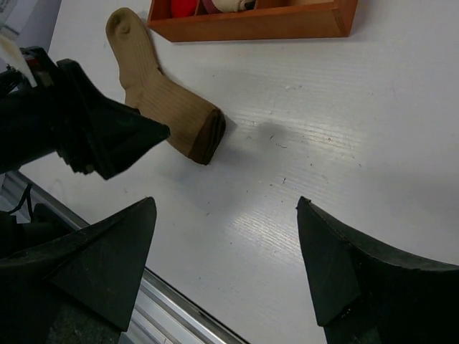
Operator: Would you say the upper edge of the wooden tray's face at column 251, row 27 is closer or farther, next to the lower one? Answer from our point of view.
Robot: closer
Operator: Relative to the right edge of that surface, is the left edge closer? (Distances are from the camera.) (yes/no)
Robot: no
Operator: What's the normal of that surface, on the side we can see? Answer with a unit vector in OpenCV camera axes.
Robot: [-0.25, 0.97, 0.02]
